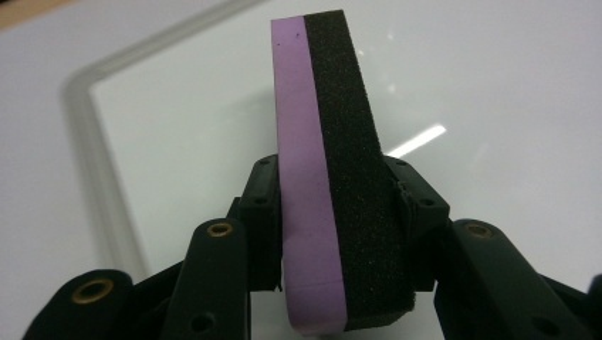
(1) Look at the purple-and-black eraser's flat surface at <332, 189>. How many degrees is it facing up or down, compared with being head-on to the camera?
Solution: Up by 23 degrees.
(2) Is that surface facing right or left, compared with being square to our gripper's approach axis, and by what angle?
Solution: Left by 6 degrees.
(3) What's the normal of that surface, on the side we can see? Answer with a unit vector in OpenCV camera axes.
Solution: [-0.08, -0.44, -0.89]
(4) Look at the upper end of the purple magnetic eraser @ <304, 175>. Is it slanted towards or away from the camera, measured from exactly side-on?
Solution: Away from the camera.
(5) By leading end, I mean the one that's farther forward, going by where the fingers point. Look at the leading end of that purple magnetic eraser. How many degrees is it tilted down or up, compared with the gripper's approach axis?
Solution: Up by 46 degrees.
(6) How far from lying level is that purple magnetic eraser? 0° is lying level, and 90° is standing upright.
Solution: 1 degree.
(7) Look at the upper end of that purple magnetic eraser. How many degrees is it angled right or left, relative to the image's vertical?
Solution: Left by 6 degrees.
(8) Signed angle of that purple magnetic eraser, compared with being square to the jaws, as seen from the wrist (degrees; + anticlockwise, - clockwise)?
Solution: 7
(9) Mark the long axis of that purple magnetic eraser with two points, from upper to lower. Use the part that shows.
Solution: <287, 19> and <321, 334>
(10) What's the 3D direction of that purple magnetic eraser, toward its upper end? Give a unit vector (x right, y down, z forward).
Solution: [-0.09, -0.89, 0.45]
